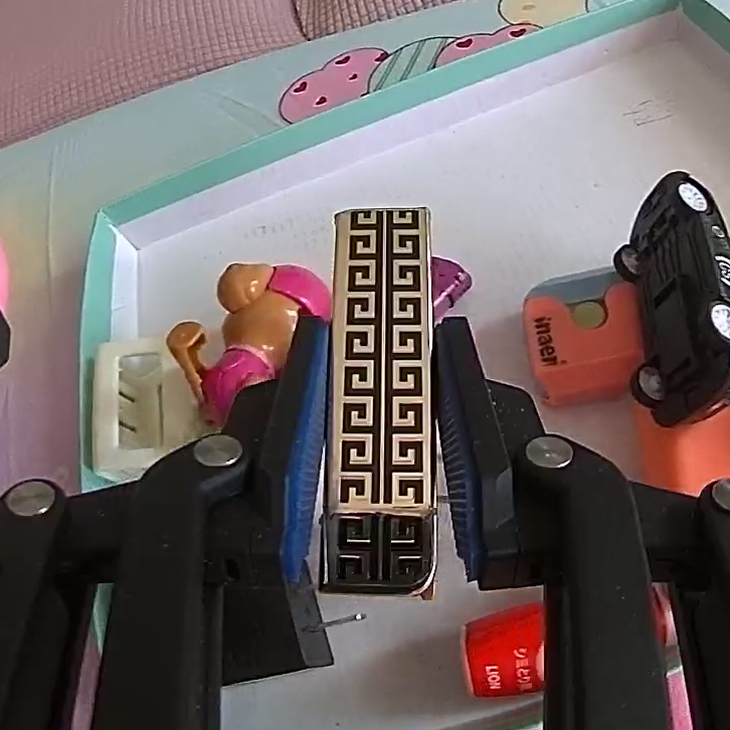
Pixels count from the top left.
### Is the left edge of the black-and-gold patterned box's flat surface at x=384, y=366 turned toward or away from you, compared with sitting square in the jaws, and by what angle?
Away from me by 2°.

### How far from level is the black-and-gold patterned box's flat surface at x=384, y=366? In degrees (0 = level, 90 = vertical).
14°.

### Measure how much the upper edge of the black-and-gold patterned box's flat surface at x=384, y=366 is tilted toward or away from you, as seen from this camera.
Away from me by 21°.

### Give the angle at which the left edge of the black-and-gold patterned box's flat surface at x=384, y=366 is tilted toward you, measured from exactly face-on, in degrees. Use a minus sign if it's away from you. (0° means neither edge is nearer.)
-1

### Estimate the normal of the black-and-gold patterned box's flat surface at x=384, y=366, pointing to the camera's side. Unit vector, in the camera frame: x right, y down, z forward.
[-0.04, -0.37, -0.93]

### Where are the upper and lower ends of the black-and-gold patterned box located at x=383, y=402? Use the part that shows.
x=386, y=206 and x=378, y=595

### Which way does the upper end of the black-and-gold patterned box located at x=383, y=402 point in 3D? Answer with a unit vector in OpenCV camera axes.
[0.03, -0.94, 0.34]

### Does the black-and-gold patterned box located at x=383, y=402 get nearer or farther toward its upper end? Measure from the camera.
Farther.

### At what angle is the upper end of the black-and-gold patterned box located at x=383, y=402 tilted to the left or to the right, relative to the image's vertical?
To the right by 1°.

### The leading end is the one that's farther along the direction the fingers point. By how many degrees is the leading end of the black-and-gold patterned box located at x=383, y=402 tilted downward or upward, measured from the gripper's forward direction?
Upward by 37°.

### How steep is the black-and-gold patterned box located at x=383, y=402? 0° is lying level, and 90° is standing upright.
6°.

